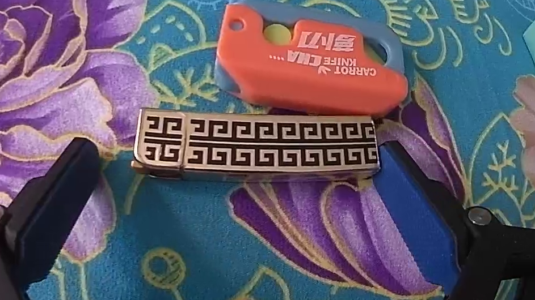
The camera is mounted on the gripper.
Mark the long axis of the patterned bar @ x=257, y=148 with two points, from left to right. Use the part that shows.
x=134, y=143 and x=379, y=144
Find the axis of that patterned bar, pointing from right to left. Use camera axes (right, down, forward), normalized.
(-0.99, 0.00, -0.17)
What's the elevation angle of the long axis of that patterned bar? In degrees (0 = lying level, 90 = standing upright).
3°
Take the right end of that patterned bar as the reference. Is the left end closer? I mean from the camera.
Yes
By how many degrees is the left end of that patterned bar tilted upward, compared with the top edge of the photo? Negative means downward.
0
